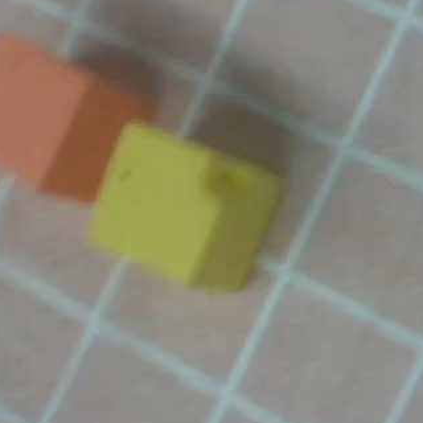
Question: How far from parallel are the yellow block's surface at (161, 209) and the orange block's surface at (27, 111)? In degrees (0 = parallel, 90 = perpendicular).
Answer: 6 degrees

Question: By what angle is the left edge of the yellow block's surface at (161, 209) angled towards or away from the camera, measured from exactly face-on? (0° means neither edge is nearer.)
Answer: away by 25 degrees

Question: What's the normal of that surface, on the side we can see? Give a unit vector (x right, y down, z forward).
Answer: (-0.39, -0.05, -0.92)

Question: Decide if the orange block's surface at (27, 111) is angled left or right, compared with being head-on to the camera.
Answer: left

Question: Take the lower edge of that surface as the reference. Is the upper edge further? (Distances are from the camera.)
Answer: yes

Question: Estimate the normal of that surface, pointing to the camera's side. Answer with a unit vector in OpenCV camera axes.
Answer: (-0.46, -0.11, -0.88)

